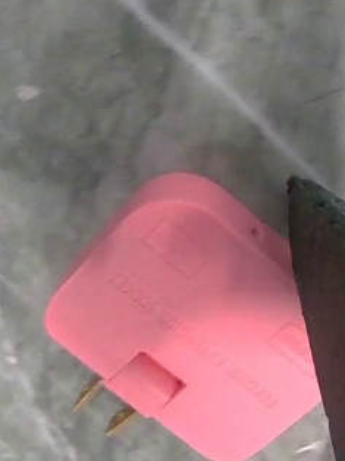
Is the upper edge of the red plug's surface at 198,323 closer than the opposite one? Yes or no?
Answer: Yes.
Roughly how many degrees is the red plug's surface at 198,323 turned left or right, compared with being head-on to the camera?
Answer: 5° left.
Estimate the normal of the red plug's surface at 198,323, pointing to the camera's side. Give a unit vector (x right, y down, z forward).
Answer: x=-0.10, y=0.48, z=-0.87
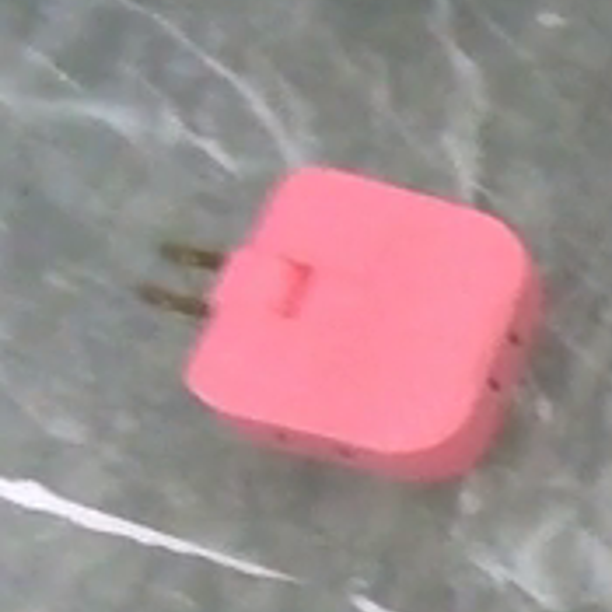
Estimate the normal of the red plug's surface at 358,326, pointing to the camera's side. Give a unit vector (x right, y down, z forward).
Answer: x=-0.29, y=-0.51, z=-0.81
